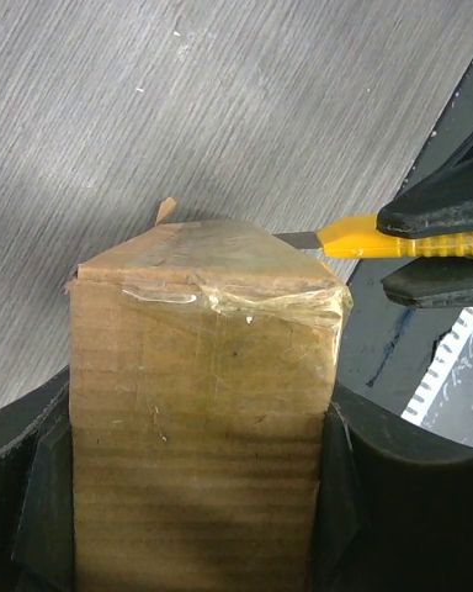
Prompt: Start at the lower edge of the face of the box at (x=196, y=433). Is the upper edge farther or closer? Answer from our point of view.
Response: closer

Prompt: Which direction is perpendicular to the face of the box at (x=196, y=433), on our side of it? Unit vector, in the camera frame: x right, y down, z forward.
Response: [0.06, 0.19, -0.98]

